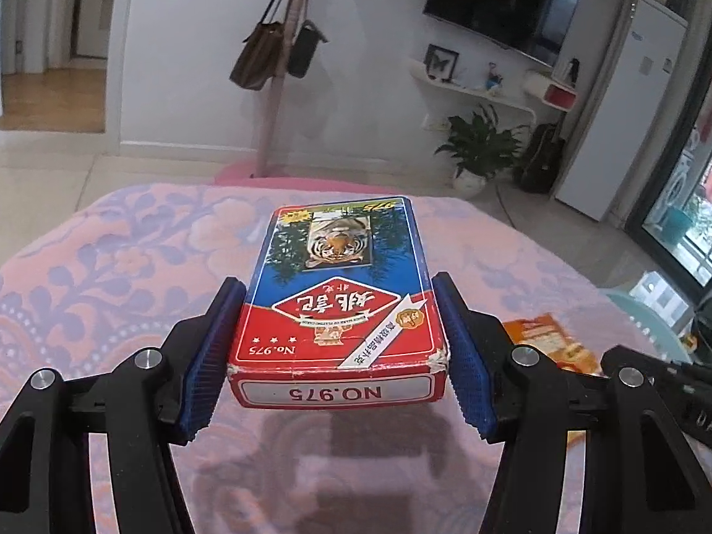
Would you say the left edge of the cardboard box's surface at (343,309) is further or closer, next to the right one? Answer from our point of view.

further

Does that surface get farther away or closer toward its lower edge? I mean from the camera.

closer

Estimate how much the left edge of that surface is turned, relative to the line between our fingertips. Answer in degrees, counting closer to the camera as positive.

-7

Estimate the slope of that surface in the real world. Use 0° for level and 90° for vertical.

22°

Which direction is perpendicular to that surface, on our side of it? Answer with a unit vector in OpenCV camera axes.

(-0.09, -0.78, -0.62)

